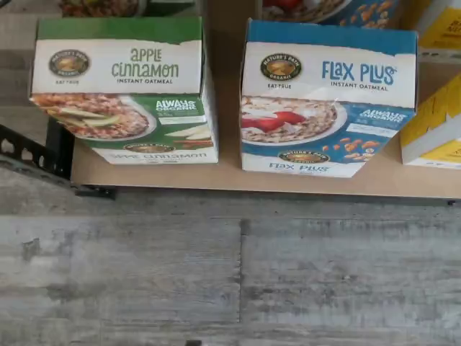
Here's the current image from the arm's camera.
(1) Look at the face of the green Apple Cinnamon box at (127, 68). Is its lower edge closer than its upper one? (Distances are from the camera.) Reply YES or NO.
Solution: YES
